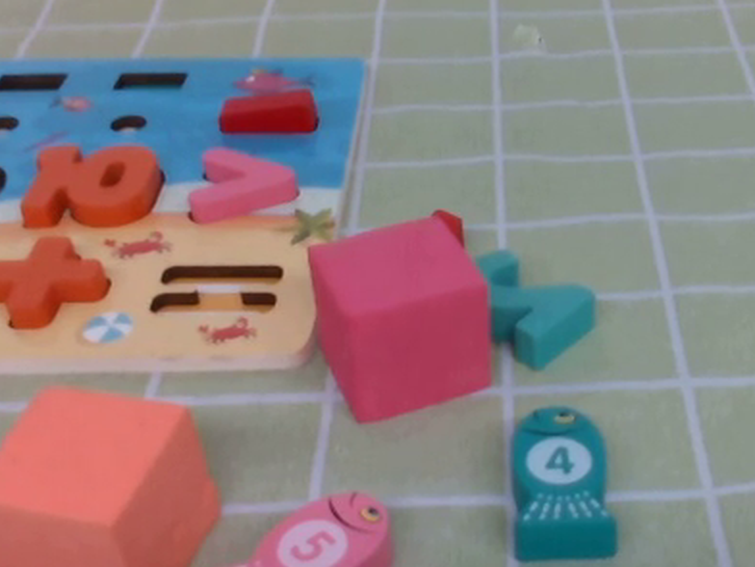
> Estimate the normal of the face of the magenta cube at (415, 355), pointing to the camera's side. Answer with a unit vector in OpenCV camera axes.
x=0.31, y=0.56, z=-0.77
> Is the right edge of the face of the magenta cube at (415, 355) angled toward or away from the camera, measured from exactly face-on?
Away
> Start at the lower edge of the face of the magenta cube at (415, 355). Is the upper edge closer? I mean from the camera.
Yes
